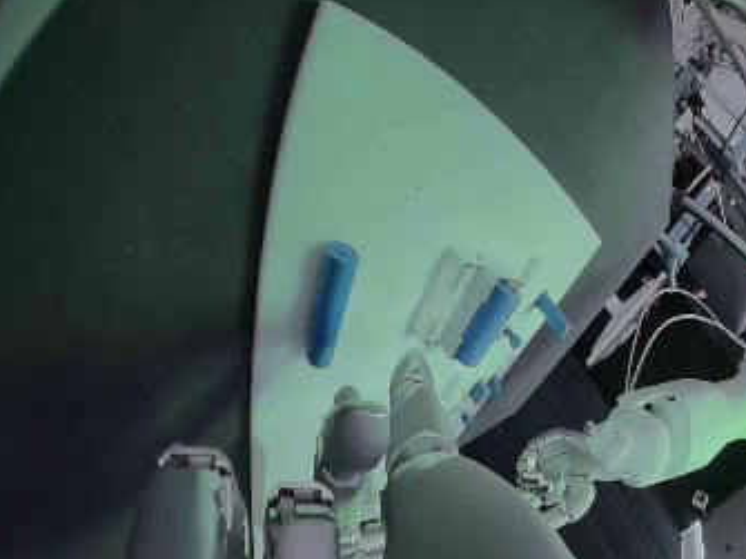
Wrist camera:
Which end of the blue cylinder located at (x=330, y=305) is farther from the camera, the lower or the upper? Lower
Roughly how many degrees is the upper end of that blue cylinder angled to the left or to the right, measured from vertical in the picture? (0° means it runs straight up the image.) 14 degrees right
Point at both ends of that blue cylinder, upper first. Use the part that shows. (x=346, y=244) and (x=316, y=366)
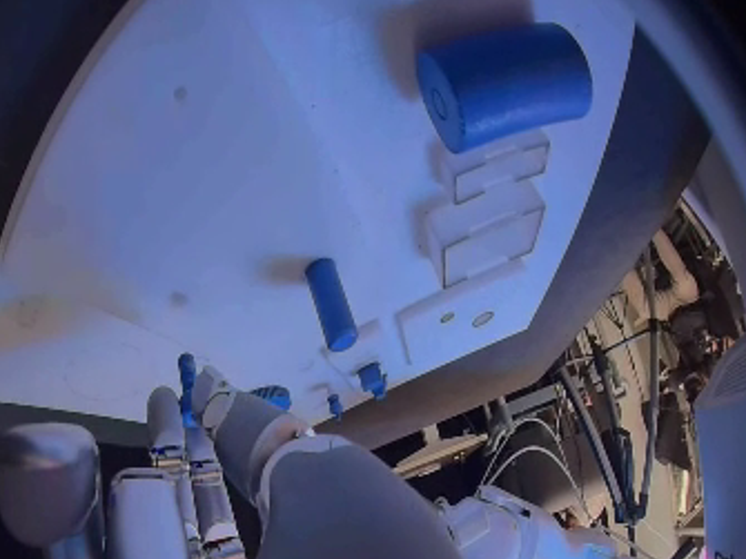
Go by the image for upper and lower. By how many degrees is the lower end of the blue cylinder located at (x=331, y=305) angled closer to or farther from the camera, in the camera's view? 33 degrees closer
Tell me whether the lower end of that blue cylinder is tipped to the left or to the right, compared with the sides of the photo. Right
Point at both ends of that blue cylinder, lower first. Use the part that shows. (x=345, y=349) and (x=317, y=260)
